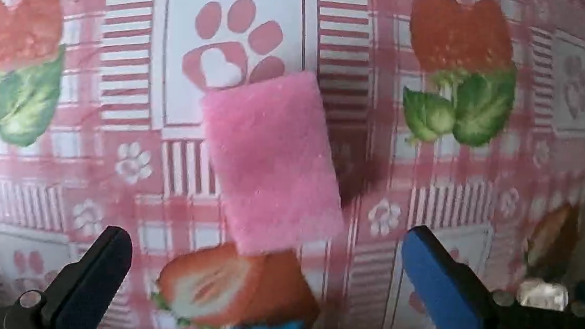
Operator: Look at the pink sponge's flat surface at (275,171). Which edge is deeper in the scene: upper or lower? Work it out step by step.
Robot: Normal (right, down, forward): x=0.08, y=0.29, z=-0.96
Result: The lower edge.
